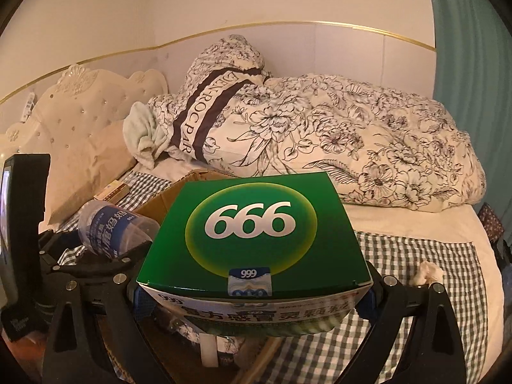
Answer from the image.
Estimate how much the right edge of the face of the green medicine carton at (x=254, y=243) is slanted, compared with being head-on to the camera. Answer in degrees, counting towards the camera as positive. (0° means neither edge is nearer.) 8
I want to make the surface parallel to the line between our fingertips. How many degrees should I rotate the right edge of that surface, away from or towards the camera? Turn it 6° away from the camera.
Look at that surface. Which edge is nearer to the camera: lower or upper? The lower edge.
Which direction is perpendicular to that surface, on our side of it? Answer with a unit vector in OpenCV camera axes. [-0.10, -0.78, -0.62]
